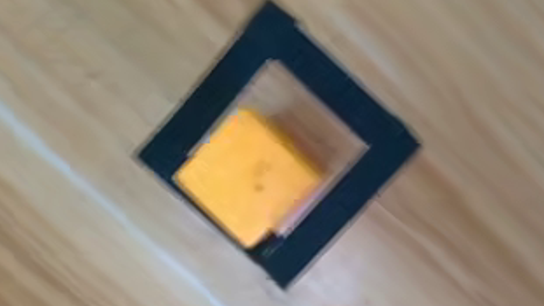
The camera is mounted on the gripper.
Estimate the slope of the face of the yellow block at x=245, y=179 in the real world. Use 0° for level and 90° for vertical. 1 deg
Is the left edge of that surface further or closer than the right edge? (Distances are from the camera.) Further
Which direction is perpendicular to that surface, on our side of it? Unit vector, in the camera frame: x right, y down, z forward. (-0.16, 0.02, -0.99)
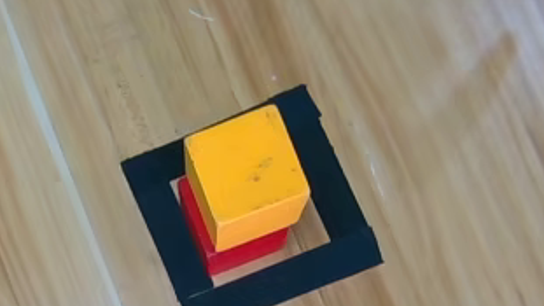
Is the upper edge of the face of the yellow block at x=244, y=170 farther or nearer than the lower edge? Farther
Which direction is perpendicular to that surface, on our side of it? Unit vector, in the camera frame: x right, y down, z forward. (0.08, -0.39, -0.92)
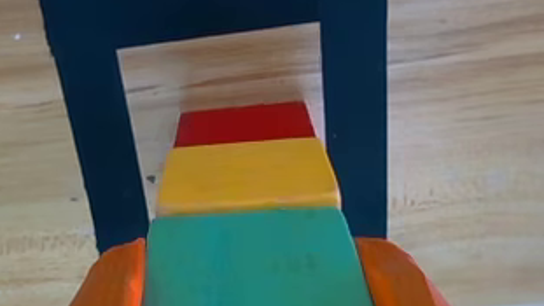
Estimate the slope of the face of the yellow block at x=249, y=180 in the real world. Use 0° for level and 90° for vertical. 90 deg
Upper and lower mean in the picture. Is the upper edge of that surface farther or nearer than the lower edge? Farther
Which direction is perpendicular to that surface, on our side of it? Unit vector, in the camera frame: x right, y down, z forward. (-0.06, -0.92, -0.39)
